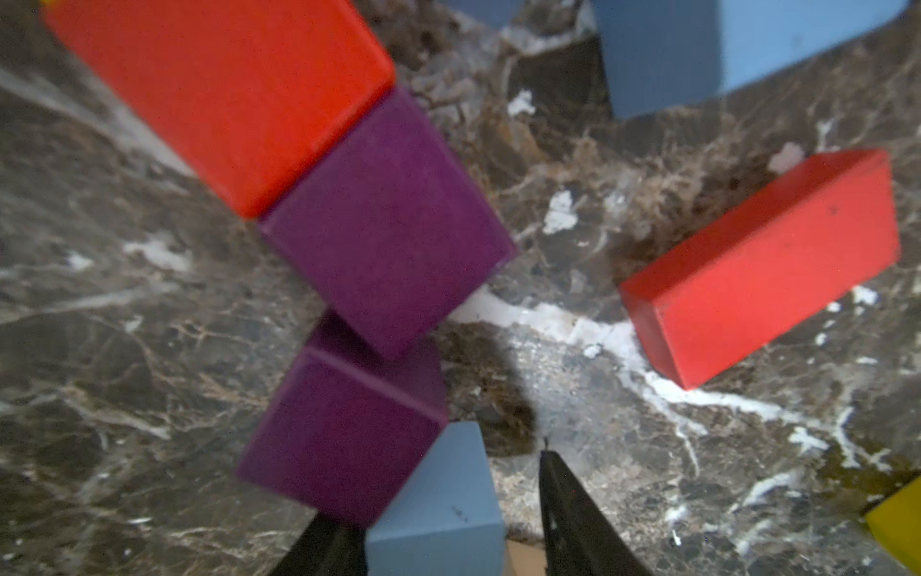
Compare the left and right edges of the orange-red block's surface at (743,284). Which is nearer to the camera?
Left.
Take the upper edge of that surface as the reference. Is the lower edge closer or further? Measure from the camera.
Further.
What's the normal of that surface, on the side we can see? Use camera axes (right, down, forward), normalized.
[0.14, 0.31, -0.94]
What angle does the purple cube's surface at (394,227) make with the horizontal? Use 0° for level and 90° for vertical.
1 deg.
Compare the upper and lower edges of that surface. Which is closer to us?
Upper.
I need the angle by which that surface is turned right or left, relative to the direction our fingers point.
Right by 7 deg.
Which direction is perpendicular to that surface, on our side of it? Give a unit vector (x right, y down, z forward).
[0.13, 0.32, -0.94]
